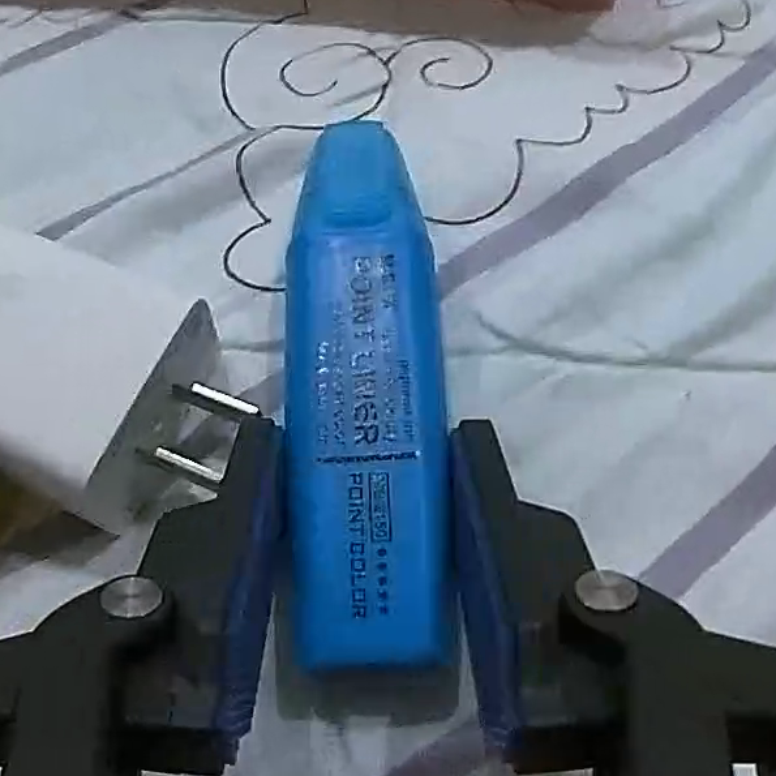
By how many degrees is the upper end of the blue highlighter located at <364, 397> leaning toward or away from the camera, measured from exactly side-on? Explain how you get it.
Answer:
Ends: upper <352, 122>; lower <377, 670>
Axis, lower to upper (right, down, forward): (-0.05, -0.92, 0.39)
Result: 25 deg away
